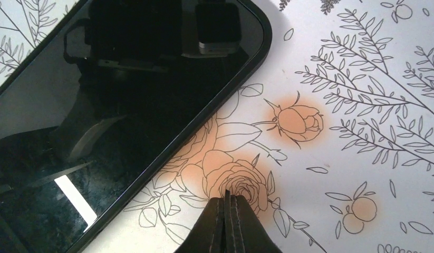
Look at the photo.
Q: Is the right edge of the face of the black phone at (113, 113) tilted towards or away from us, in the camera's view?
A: towards
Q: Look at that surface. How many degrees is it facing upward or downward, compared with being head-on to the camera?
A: up by 6 degrees
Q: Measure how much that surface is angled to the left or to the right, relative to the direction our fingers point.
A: left by 3 degrees
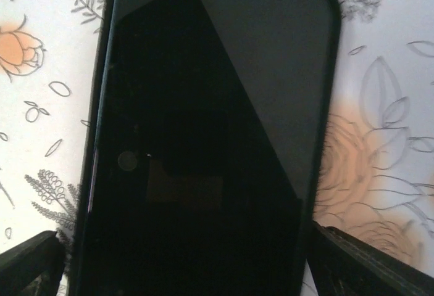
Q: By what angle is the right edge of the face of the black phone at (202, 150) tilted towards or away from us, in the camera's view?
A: away by 4 degrees
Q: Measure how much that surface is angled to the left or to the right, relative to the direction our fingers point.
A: right by 3 degrees
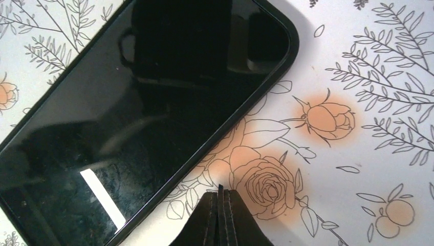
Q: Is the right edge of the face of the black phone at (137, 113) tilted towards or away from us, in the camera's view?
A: towards
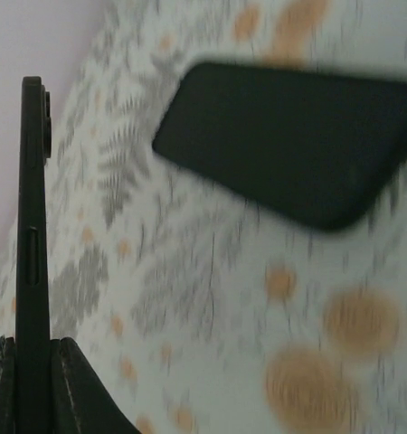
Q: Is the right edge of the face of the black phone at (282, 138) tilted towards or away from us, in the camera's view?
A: towards
